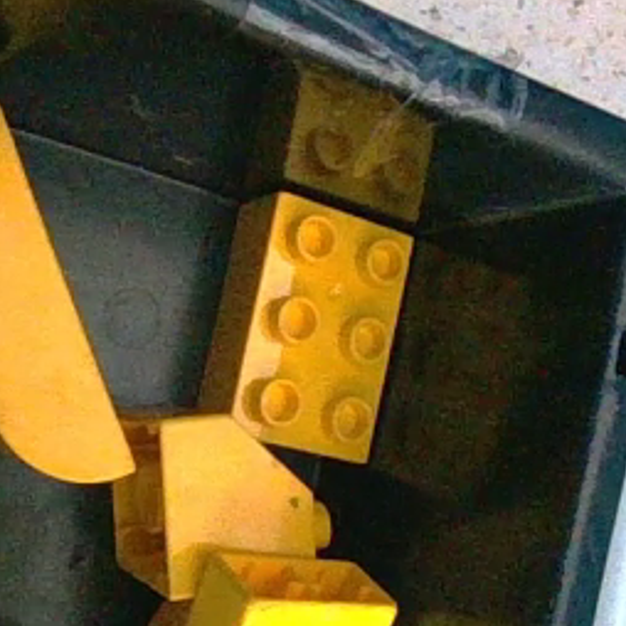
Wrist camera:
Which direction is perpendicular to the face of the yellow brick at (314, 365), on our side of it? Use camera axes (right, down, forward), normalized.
x=0.43, y=-0.04, z=-0.90
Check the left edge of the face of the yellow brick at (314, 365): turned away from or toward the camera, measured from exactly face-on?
toward
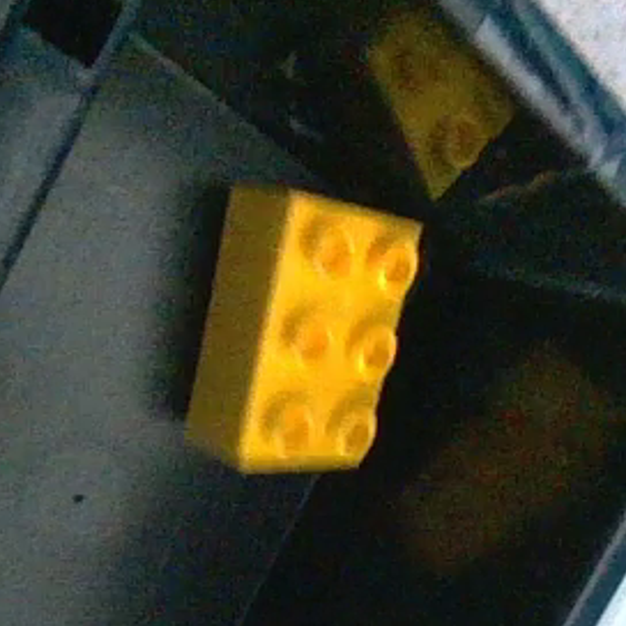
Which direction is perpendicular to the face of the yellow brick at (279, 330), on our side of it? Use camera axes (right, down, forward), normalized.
x=0.49, y=0.17, z=-0.85
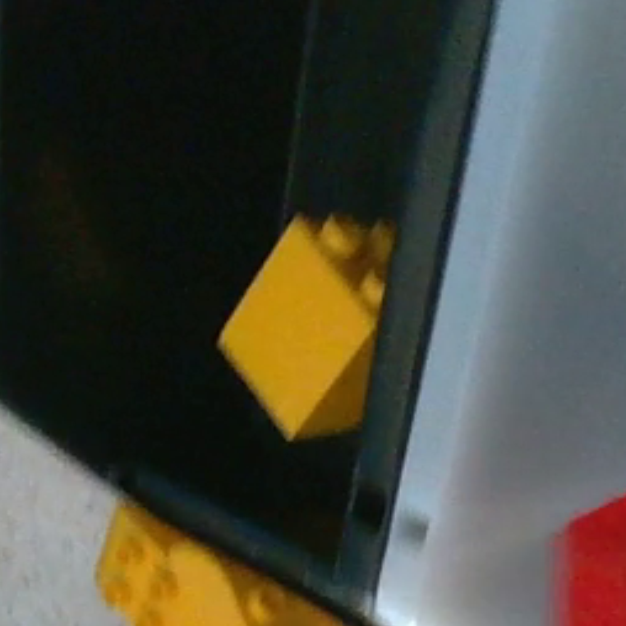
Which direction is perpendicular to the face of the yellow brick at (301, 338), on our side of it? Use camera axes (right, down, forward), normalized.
x=-0.65, y=0.03, z=-0.76
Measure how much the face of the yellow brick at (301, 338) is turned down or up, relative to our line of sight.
4 deg down
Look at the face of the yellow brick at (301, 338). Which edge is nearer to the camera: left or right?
right
